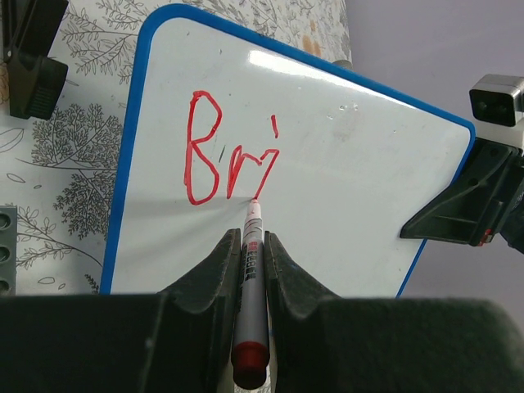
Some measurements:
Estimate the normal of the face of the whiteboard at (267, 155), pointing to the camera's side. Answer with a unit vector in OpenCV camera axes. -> (0.47, 0.39, -0.79)
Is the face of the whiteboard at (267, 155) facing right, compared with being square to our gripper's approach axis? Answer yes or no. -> Yes
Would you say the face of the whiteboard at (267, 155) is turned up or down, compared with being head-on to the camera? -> Down
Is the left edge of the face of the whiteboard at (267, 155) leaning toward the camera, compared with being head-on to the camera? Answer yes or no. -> Yes
